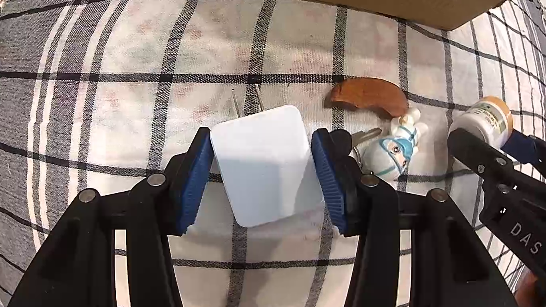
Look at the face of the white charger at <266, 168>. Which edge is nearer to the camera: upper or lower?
Upper
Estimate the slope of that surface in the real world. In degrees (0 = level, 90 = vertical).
13 degrees
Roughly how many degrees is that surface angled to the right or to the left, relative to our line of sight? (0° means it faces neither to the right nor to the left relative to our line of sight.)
Right by 1 degree
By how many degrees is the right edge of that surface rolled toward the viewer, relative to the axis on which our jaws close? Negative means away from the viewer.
0
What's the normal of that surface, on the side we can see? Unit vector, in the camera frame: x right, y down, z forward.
[0.05, 0.27, -0.96]
